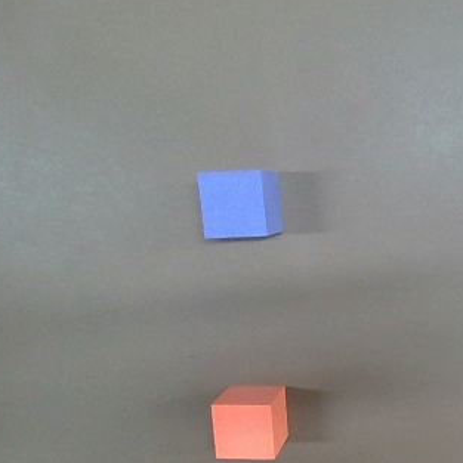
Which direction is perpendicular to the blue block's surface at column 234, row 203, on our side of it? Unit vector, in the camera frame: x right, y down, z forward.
[-0.31, 0.14, -0.94]
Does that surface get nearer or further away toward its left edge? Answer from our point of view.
further away
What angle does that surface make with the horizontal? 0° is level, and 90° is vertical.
3 deg
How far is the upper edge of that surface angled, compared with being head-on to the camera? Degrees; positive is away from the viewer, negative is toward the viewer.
-6
